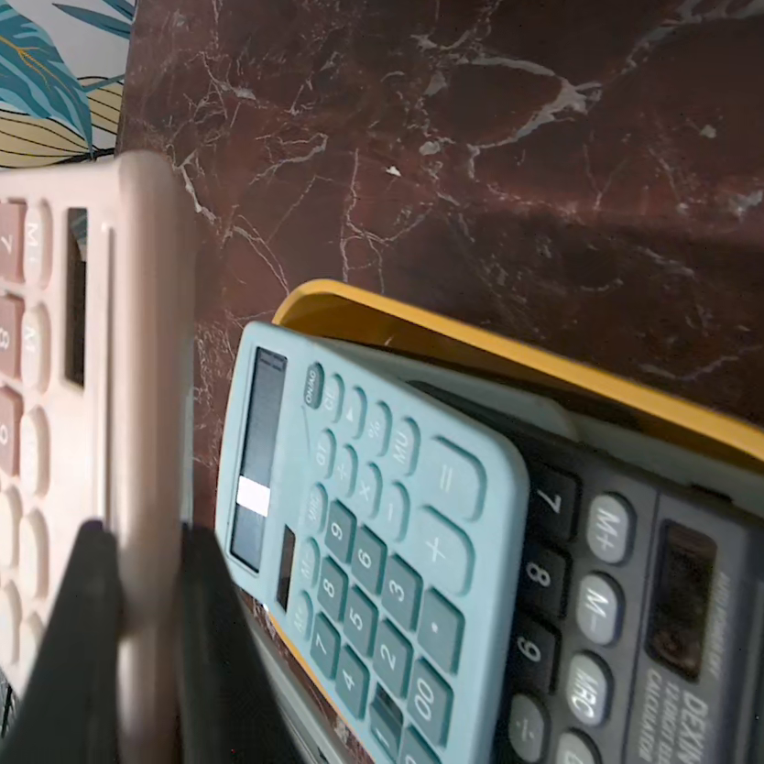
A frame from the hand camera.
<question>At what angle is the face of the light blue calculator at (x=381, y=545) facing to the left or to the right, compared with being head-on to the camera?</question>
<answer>Left by 52 deg.</answer>
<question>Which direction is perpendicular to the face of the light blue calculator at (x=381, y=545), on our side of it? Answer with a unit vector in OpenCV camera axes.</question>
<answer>(-0.77, 0.00, -0.63)</answer>
